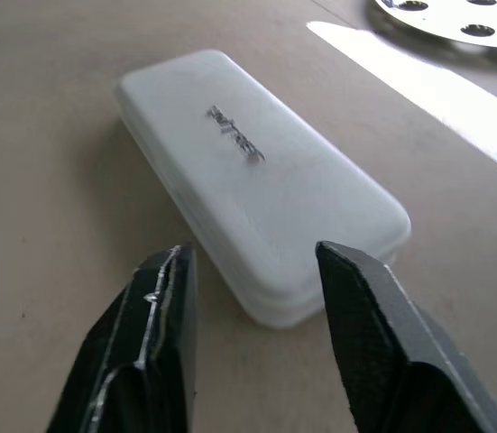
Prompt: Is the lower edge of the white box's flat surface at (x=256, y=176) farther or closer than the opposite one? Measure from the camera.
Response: Closer.

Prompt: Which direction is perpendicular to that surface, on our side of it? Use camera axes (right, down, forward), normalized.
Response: [0.00, -0.63, -0.77]

